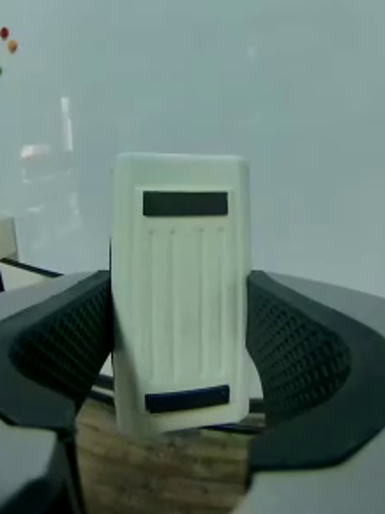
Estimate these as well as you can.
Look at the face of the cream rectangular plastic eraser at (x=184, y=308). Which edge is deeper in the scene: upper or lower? lower
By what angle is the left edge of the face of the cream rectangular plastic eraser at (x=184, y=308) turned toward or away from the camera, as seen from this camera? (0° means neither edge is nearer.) 9 degrees toward
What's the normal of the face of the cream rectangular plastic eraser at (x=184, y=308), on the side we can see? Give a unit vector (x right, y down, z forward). [0.16, 0.30, -0.94]
